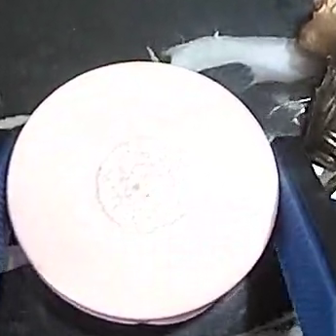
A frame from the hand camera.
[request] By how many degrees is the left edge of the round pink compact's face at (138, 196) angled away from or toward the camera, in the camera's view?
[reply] 2 degrees toward.
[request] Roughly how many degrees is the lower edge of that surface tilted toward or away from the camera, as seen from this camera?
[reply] 14 degrees toward.
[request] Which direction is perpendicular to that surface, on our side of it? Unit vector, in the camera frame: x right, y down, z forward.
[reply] [0.09, -0.29, -0.95]
